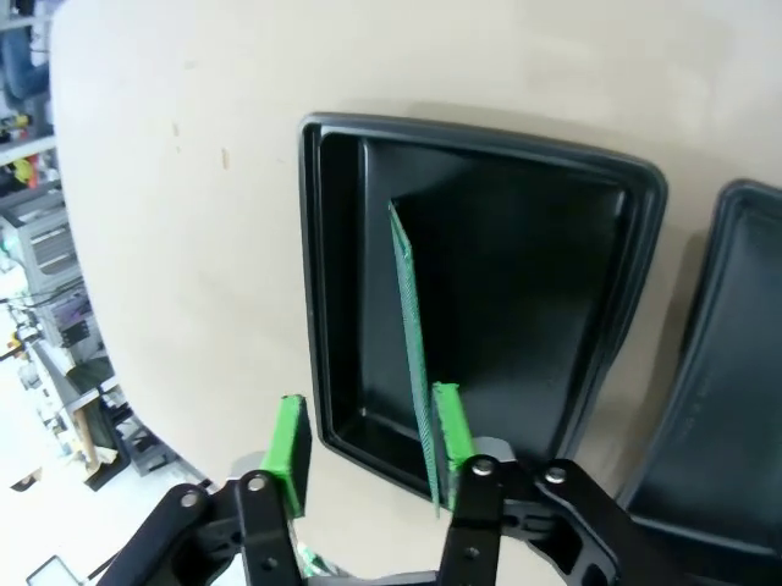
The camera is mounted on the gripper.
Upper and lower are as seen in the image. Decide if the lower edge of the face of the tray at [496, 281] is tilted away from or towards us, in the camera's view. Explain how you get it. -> Normal (right, down, forward): x=-0.51, y=0.39, z=-0.76
Result: Away from us.
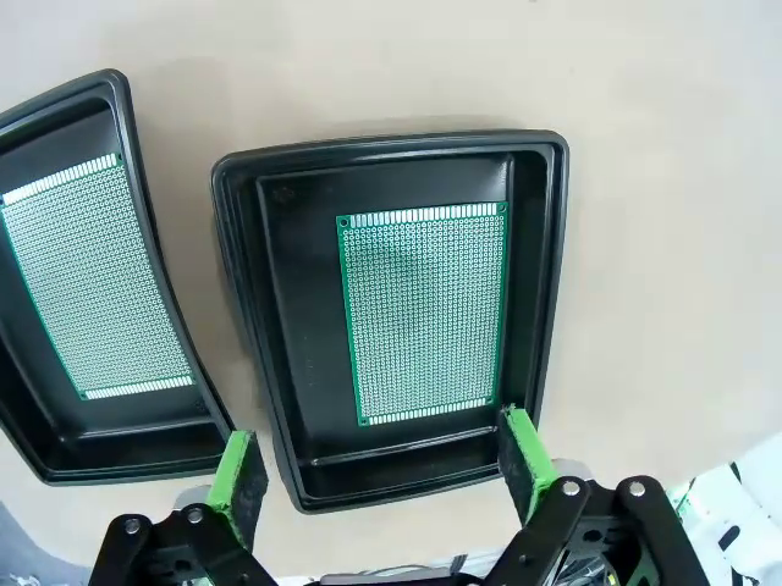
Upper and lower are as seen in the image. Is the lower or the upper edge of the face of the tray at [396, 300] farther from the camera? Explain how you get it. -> Normal (right, down, forward): x=0.20, y=0.42, z=-0.88
Result: The lower edge.
